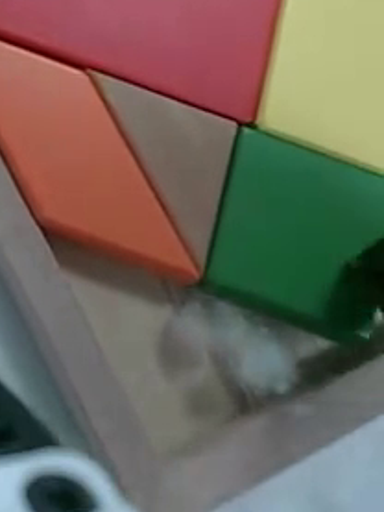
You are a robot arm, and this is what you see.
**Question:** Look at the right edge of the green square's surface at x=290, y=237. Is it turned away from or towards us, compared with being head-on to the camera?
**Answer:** away

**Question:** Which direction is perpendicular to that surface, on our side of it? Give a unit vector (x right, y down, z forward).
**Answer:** x=0.44, y=-0.08, z=-0.89

